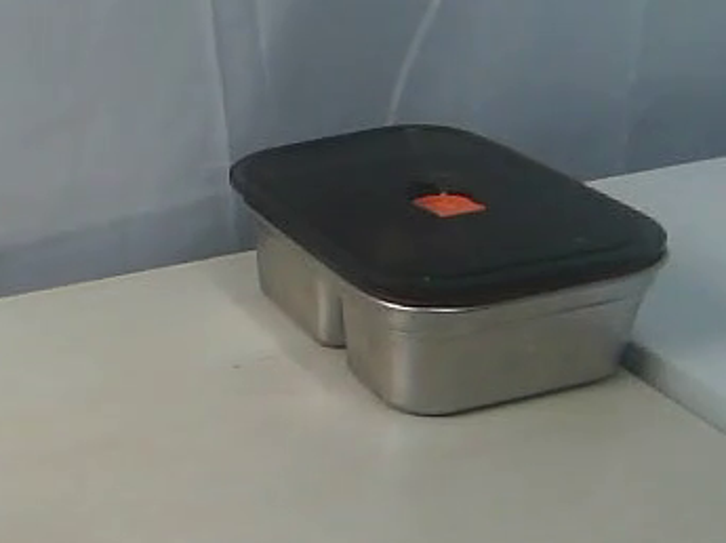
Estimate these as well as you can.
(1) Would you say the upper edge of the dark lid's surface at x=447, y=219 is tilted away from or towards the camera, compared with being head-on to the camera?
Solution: Away from the camera
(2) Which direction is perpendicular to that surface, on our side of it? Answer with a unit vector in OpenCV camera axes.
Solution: x=0.02, y=-0.91, z=-0.41
